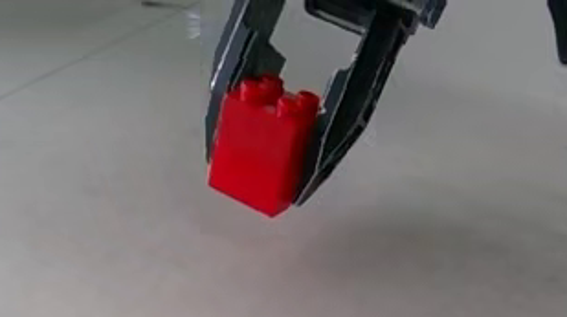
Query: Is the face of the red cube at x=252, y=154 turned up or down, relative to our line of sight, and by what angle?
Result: down by 9 degrees
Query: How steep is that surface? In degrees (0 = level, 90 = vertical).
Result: 76 degrees
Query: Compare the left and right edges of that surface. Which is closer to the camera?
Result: right
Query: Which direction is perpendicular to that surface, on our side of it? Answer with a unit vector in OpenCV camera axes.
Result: x=-0.37, y=0.14, z=-0.92
